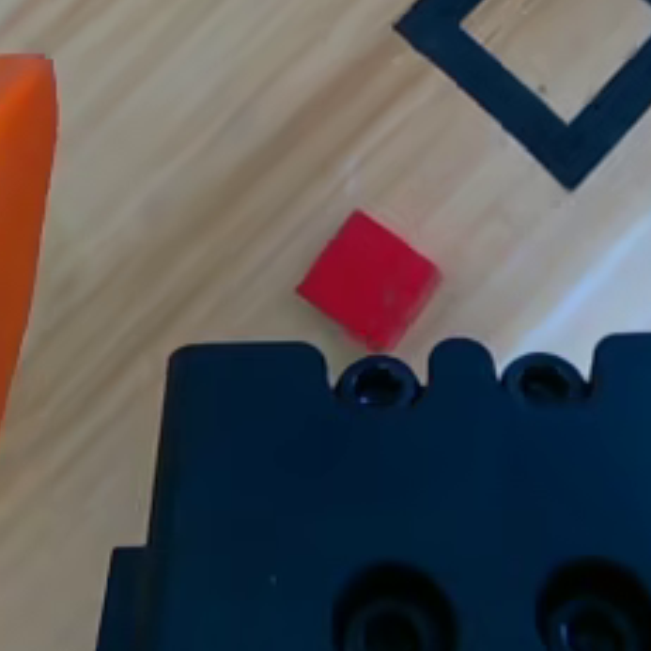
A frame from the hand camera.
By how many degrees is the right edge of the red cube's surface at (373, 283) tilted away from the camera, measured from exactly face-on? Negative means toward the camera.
-5
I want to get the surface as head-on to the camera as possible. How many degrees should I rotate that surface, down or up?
turn it down by 4°
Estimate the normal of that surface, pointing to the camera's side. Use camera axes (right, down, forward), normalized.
x=-0.14, y=-0.04, z=-0.99
